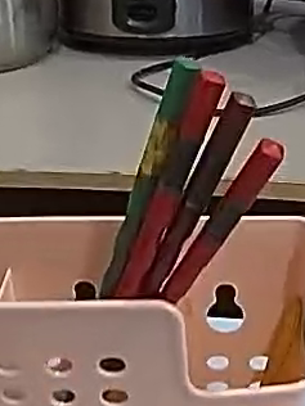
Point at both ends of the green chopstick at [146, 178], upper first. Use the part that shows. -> [187, 58] and [104, 298]
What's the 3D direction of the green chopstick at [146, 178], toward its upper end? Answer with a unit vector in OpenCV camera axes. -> x=0.29, y=-0.80, z=-0.52
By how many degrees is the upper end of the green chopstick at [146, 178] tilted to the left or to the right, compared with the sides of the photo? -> Right by 19 deg.
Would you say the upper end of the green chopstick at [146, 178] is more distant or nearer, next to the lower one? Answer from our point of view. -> Nearer.
